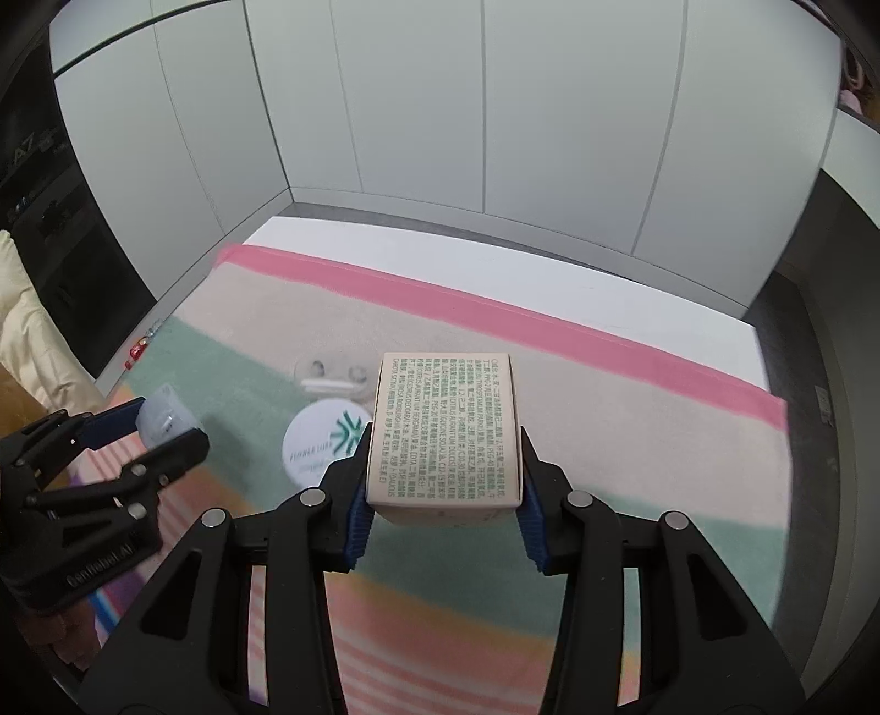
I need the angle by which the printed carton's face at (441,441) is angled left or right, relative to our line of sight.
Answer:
left by 3°
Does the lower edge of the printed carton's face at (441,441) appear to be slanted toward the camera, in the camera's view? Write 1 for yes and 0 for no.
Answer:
1
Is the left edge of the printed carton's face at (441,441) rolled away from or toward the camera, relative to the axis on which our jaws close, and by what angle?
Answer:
away from the camera by 3°
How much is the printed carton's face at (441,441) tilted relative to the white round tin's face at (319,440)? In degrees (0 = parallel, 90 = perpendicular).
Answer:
2°
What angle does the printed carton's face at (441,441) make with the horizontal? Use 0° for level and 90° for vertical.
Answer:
1°
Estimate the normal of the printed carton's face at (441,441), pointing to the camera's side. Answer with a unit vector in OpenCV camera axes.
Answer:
[-0.05, -0.56, -0.82]
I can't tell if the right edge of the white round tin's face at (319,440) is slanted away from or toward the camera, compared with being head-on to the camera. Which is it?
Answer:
toward the camera
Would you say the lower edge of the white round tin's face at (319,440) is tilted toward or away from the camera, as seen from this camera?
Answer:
toward the camera
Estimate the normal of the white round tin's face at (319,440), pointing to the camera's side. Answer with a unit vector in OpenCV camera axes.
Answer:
[-0.08, -0.56, -0.82]
